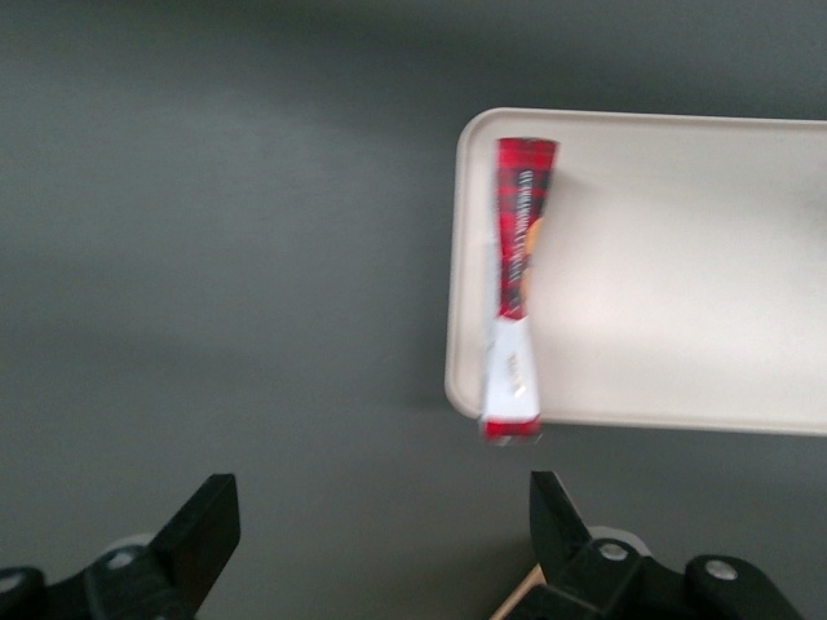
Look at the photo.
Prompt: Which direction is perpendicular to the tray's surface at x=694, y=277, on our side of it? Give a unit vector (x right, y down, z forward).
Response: x=-0.04, y=0.15, z=-0.99

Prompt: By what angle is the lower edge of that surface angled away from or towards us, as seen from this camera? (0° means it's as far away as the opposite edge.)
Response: Away from us by 6 degrees.

